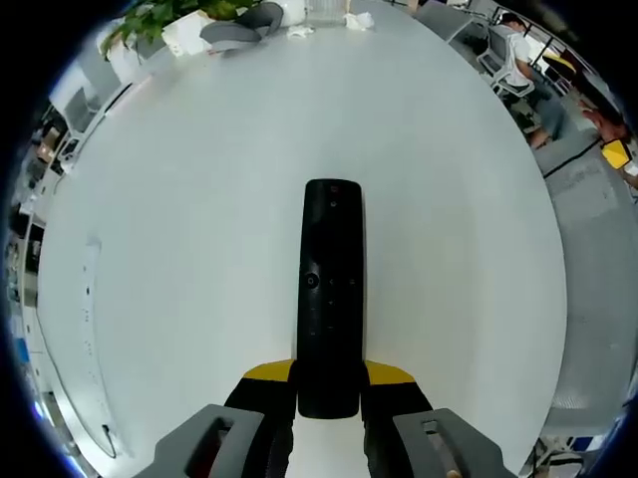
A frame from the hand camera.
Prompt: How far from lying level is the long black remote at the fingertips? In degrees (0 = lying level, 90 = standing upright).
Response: 3°.

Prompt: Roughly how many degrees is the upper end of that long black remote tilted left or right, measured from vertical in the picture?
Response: 1° right.

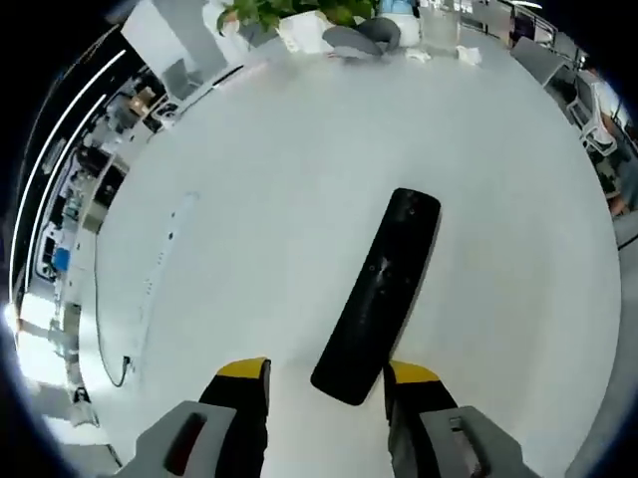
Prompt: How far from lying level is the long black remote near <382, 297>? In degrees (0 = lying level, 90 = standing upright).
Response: 1°.

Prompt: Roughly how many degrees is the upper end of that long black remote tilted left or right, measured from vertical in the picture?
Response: 22° right.

